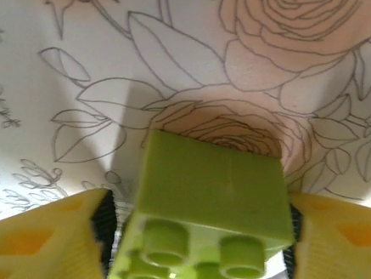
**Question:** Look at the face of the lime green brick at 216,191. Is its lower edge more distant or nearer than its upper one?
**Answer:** Nearer.

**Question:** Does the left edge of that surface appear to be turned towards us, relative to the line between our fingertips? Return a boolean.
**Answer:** True

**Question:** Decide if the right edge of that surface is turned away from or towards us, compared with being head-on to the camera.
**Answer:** Away.

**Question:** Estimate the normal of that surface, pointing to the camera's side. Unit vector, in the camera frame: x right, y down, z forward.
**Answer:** [0.24, -0.39, -0.89]

